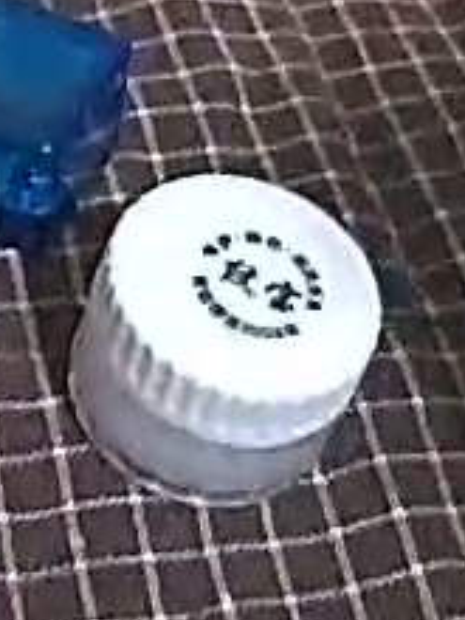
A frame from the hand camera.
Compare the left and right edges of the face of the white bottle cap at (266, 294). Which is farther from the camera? the right edge
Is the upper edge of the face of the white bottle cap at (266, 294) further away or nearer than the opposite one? further away
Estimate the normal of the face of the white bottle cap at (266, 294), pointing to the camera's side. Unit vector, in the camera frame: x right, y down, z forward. (0.27, -0.61, -0.75)
